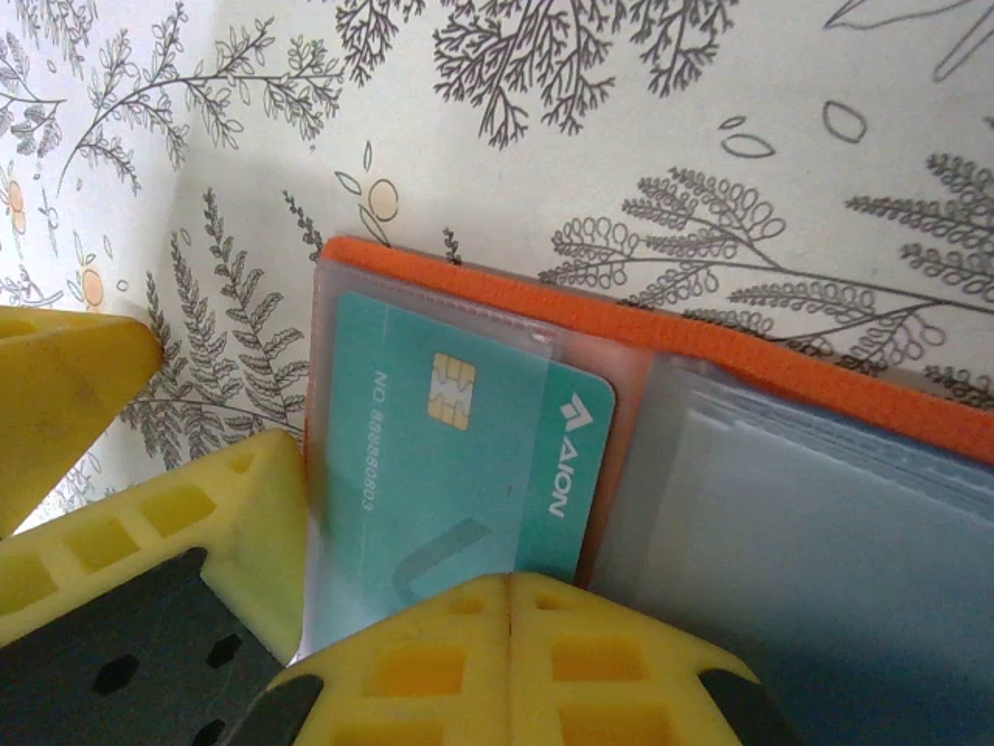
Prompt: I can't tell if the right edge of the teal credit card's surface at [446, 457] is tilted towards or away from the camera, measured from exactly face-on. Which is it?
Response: towards

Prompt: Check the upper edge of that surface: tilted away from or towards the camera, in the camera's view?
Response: towards

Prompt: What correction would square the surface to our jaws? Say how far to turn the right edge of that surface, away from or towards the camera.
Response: turn it away from the camera by 35 deg

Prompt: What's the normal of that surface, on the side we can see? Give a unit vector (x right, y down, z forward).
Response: (-0.58, 0.19, -0.79)

